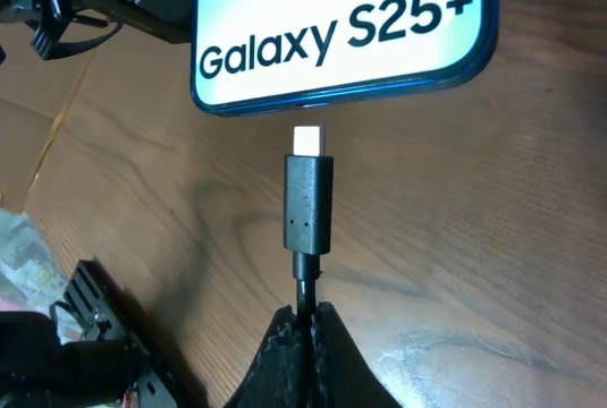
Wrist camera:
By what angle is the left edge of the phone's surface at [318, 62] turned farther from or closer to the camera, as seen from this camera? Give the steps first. Normal (right, down, forward): (-0.51, 0.01, -0.86)
Result: 30 deg farther
